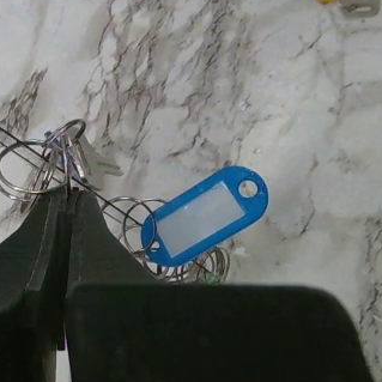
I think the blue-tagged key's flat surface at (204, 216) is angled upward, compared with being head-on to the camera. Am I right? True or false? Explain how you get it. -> Normal (right, down, forward): [-0.11, -0.20, -0.97]
Result: true
